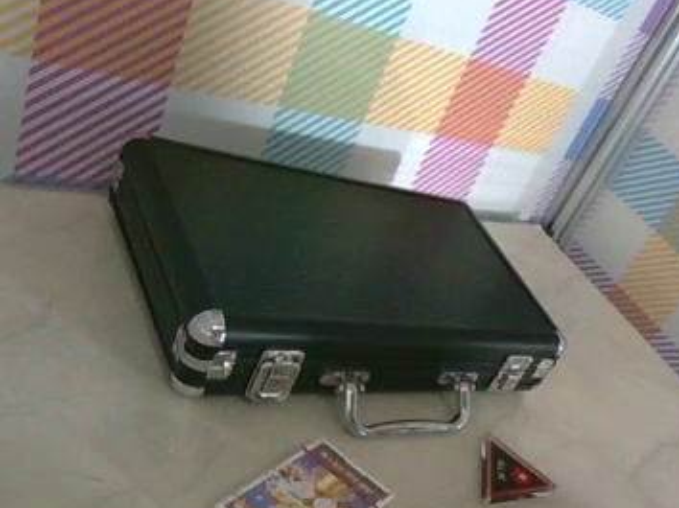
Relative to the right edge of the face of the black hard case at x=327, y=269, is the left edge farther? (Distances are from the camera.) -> no
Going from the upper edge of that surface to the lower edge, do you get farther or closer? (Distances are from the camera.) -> closer
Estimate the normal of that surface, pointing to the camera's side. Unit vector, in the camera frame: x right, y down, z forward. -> (0.37, -0.78, -0.51)
